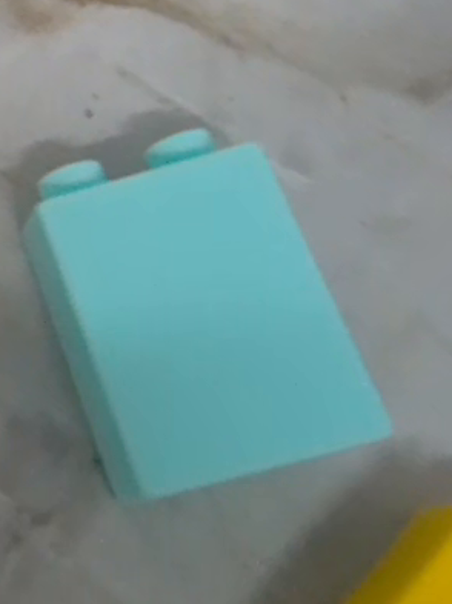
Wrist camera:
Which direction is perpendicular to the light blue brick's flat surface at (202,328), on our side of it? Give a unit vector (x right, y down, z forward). x=0.29, y=-0.22, z=-0.93
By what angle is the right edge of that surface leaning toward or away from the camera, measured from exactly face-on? away from the camera by 16 degrees
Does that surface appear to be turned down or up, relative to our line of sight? up
